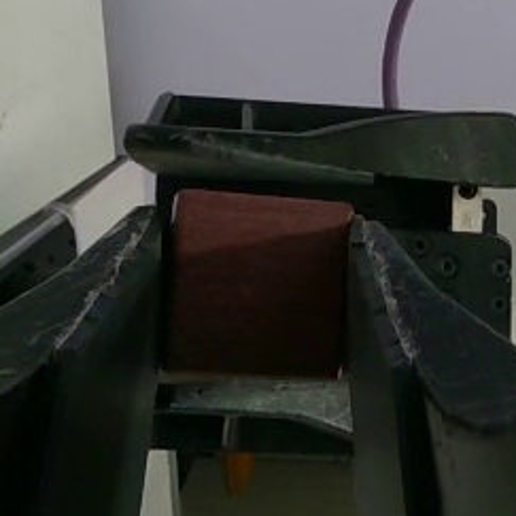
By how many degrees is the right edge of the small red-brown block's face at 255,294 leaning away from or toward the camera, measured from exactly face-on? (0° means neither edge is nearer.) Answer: 2 degrees toward
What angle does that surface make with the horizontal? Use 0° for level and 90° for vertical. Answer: 82 degrees
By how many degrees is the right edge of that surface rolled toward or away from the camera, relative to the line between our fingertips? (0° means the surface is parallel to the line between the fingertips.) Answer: 0 degrees
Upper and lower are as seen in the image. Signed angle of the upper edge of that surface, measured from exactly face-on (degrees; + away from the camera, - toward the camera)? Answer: 2
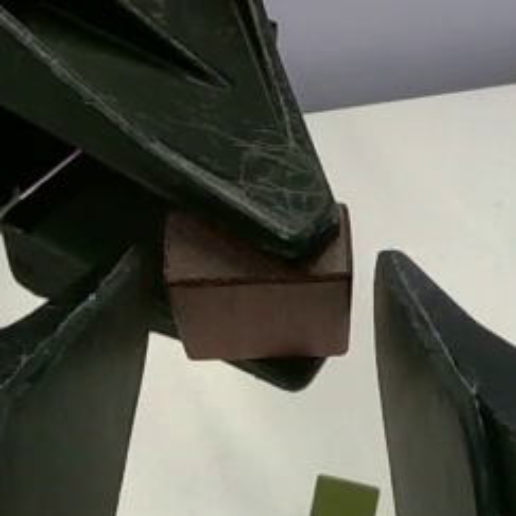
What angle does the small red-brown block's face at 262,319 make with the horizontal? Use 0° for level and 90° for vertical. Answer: 78 degrees
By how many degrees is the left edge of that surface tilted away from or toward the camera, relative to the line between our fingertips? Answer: 0 degrees
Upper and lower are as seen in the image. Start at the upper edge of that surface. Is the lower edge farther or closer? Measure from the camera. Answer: Farther
